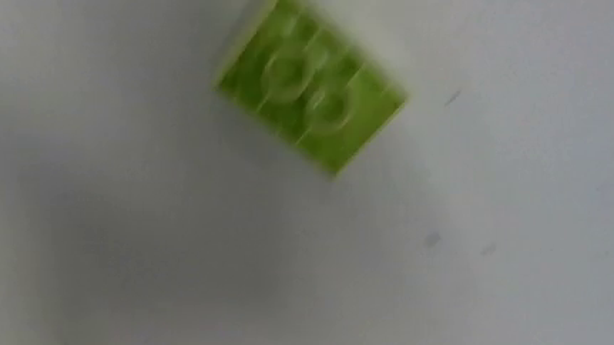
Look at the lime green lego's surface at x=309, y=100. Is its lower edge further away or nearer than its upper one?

further away

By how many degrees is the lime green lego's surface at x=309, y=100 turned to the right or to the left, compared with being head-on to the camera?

to the right by 7 degrees

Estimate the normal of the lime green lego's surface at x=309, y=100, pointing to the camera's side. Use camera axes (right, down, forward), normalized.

x=0.12, y=0.32, z=-0.94

